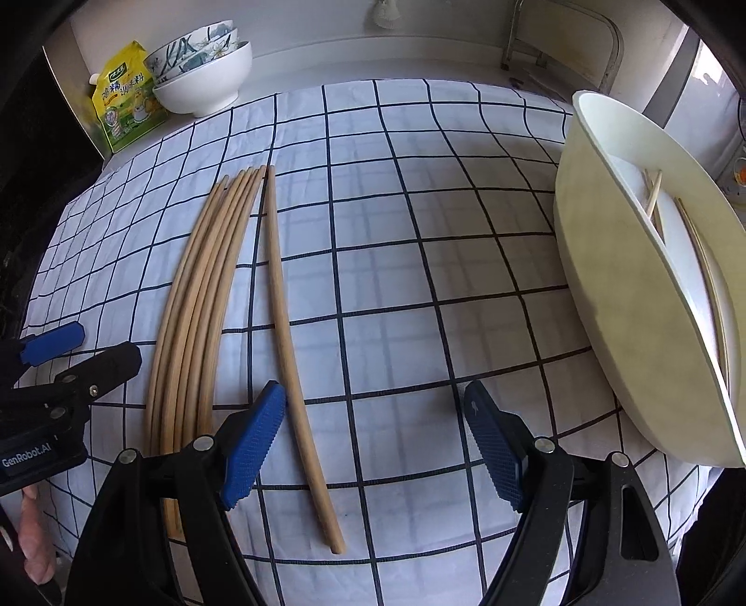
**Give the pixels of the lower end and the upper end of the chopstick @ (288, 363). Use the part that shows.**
(338, 554) and (269, 166)

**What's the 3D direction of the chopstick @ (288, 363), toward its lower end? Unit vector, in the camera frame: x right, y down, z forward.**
[0.26, 0.87, -0.42]

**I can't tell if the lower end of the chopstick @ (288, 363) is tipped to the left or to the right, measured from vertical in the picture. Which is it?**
right

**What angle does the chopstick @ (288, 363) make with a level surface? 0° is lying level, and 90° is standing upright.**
0 deg

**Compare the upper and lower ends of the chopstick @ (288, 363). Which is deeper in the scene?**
upper

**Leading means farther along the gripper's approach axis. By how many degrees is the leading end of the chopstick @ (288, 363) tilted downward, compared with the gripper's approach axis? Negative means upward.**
-52

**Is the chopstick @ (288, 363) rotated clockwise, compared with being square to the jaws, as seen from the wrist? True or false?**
false

